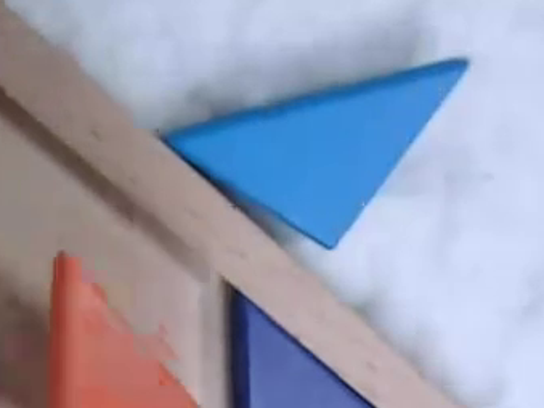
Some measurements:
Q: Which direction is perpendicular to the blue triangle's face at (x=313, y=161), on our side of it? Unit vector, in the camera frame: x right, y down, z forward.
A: x=0.17, y=0.24, z=-0.96
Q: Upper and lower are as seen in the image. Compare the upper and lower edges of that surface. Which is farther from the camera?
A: Lower
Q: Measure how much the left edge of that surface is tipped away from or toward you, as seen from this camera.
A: 13° toward
